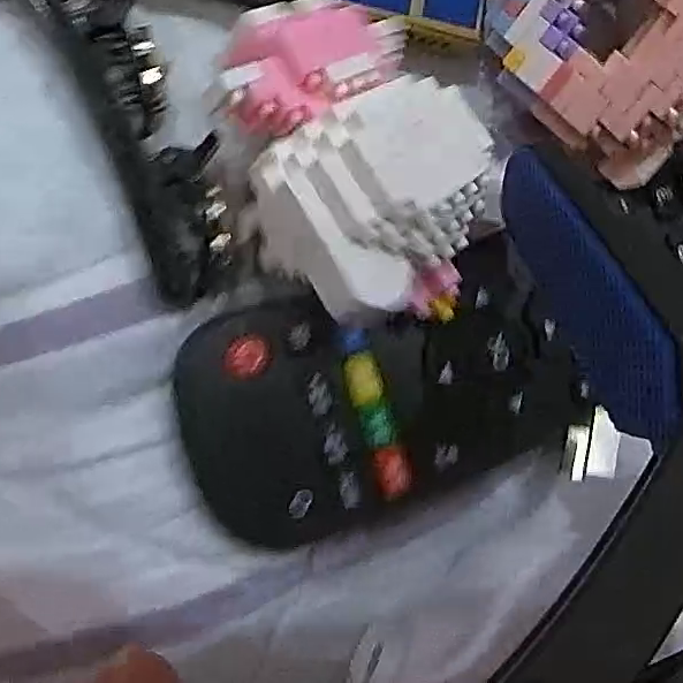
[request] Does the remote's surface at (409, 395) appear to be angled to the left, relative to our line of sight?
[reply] nope
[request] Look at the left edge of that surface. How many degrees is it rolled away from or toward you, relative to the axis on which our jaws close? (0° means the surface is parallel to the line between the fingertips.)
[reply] 1 degree toward me
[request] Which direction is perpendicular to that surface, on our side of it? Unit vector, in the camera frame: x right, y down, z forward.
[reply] x=0.22, y=0.02, z=-0.97
